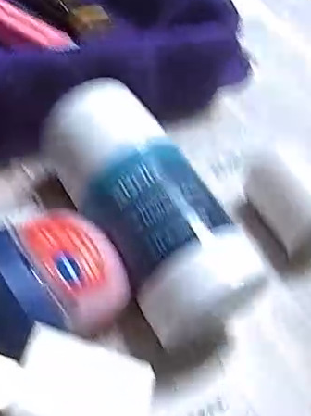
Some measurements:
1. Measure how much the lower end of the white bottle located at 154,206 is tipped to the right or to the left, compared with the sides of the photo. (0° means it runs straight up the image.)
To the right by 34°
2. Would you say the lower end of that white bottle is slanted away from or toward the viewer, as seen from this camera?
Toward the viewer
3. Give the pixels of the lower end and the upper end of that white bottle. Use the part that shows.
229,325 and 71,90
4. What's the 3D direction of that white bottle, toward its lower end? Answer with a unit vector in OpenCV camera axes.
[0.52, 0.76, -0.40]
